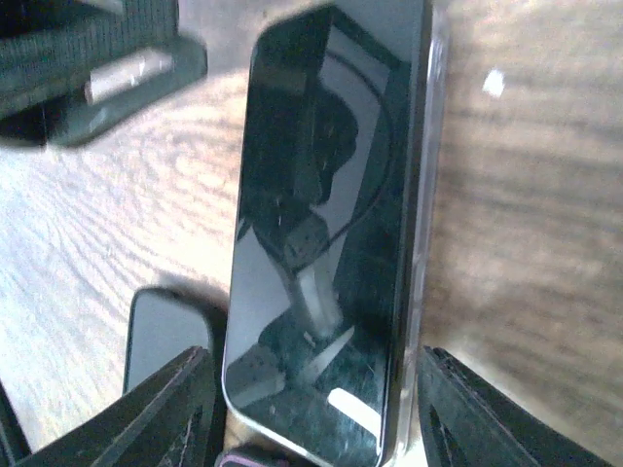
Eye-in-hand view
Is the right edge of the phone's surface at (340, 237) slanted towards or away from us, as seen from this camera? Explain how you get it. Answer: Normal (right, down, forward): x=-0.63, y=-0.04, z=-0.77
Result: towards
